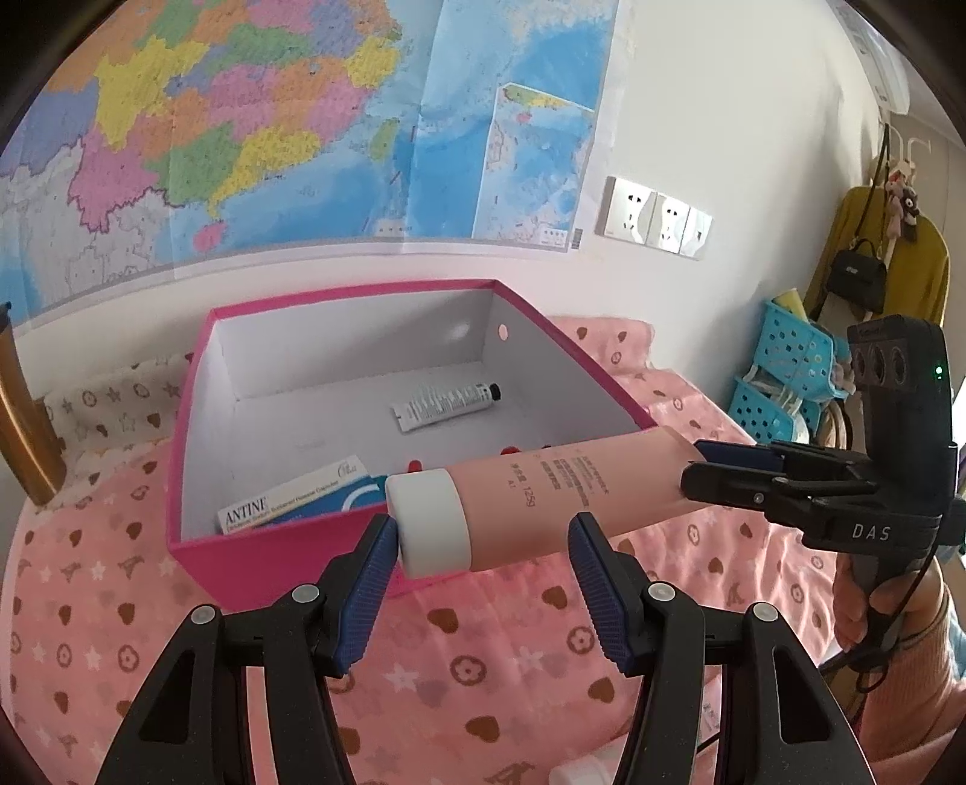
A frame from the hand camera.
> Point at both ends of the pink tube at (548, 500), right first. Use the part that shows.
(701, 454) and (392, 535)
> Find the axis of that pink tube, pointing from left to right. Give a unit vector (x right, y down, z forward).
[0.91, -0.08, 0.41]
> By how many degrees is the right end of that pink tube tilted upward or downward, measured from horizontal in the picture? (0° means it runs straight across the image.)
15 degrees up
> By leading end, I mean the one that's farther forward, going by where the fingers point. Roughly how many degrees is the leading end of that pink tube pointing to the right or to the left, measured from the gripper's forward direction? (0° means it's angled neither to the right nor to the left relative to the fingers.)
66 degrees right
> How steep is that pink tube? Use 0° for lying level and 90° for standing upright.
3 degrees
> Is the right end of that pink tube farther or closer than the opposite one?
farther
